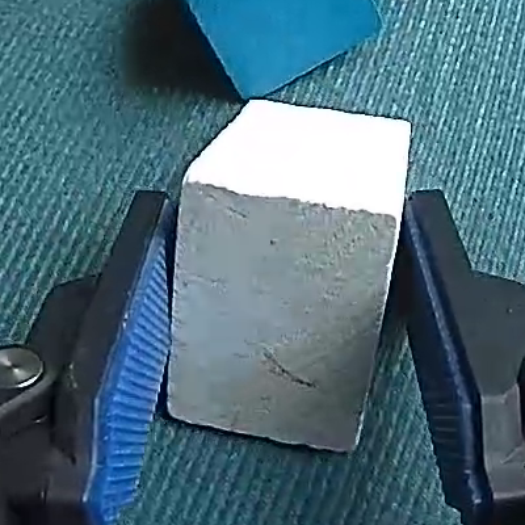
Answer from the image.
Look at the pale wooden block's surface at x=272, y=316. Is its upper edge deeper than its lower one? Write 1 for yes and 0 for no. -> 0
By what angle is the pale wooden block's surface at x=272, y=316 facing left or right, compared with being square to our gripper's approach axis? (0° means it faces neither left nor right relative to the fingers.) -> left by 9 deg
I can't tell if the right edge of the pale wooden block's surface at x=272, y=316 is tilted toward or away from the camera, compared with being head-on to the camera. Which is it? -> toward
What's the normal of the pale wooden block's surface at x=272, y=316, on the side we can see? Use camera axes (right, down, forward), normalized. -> [-0.19, 0.38, -0.91]
